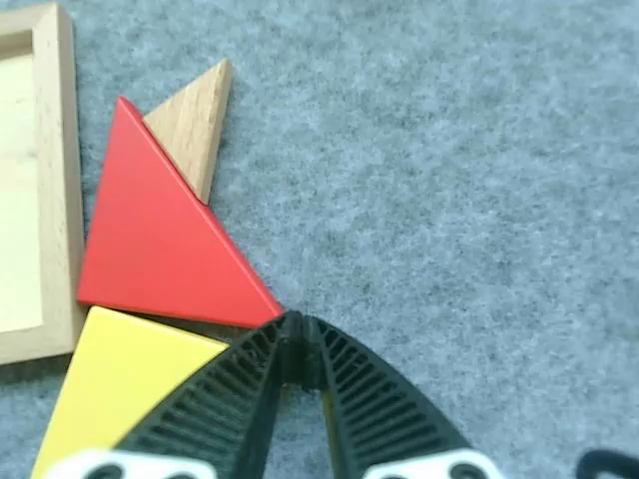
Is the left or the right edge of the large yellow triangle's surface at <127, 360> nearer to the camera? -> right
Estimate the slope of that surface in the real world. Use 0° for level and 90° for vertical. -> 5°
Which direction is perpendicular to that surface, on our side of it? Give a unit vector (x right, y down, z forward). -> x=-0.12, y=-0.25, z=-0.96
